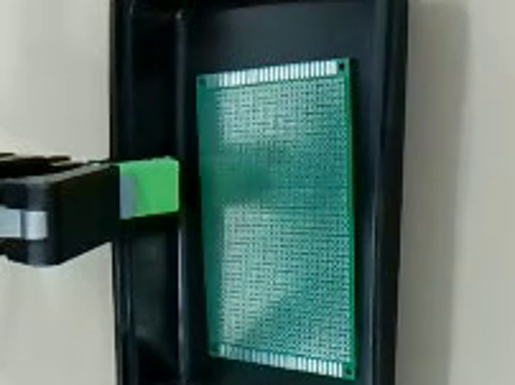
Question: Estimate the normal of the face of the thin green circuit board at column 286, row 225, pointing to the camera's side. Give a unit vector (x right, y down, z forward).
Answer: [-0.69, 0.05, -0.72]

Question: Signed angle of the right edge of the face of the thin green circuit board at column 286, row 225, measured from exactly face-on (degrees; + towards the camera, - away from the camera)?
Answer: 42

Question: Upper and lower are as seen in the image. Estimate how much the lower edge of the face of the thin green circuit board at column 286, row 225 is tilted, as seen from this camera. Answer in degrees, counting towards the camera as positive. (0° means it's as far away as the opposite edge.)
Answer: -6

